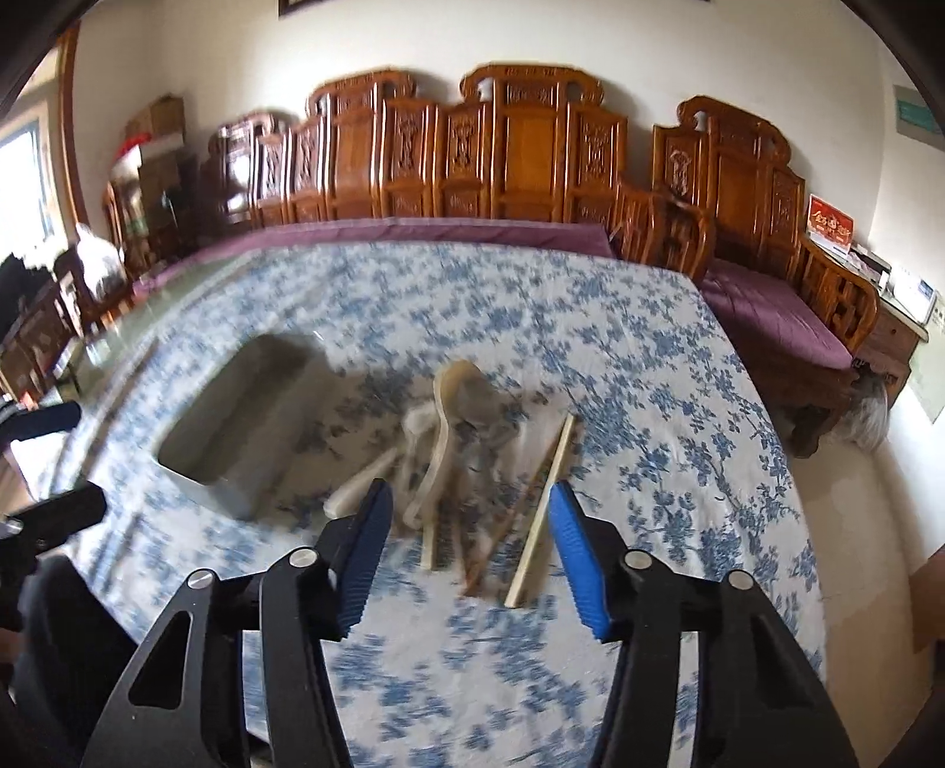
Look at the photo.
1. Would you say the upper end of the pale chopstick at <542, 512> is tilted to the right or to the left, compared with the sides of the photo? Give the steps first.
Ends: upper <571, 413>; lower <508, 607>
Result: right
